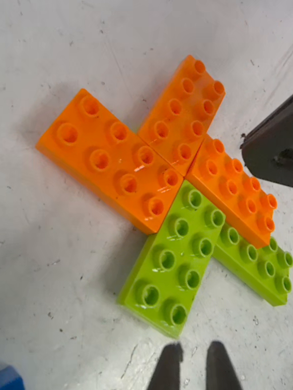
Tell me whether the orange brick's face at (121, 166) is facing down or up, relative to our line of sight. up
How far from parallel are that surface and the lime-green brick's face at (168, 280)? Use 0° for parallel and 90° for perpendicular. 5°
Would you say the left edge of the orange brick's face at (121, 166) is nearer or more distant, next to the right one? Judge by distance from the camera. nearer
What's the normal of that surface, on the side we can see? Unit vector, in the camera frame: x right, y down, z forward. (0.47, -0.10, -0.88)
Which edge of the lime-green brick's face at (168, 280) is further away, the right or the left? the right edge
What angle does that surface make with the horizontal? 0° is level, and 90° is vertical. 0°
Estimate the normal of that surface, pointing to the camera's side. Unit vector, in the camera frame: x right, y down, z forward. (0.51, -0.16, -0.85)
